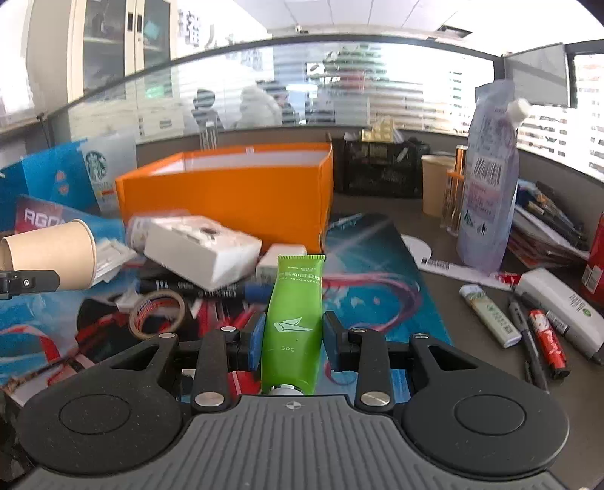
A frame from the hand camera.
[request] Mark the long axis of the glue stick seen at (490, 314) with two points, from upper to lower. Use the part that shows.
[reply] (464, 283) and (514, 346)
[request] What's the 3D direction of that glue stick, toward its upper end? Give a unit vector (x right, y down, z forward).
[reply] (-0.06, -0.45, 0.89)
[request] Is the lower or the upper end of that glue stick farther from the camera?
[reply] upper
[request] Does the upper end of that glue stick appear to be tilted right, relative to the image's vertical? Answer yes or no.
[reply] no
